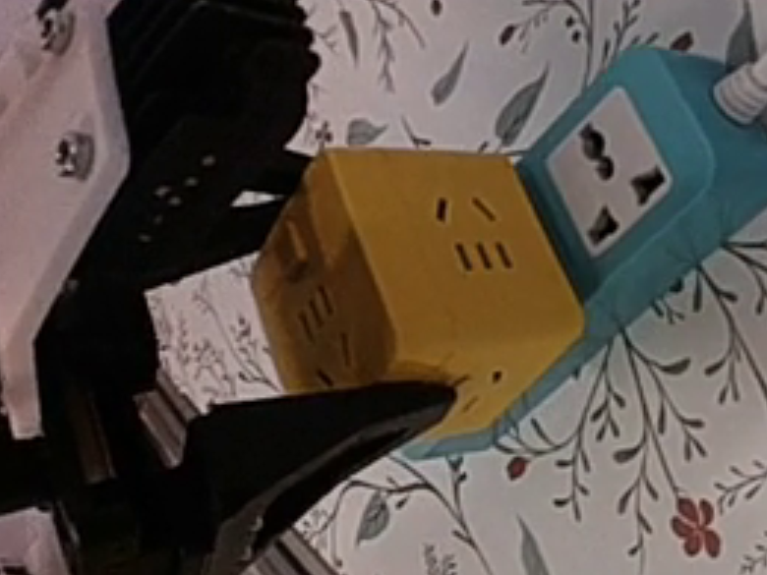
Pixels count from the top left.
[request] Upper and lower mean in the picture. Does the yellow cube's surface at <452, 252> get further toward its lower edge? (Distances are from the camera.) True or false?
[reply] false
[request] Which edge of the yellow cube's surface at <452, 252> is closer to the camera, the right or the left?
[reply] the left edge
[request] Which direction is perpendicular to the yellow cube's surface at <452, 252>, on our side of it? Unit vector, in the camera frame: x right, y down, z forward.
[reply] (0.41, -0.53, -0.74)
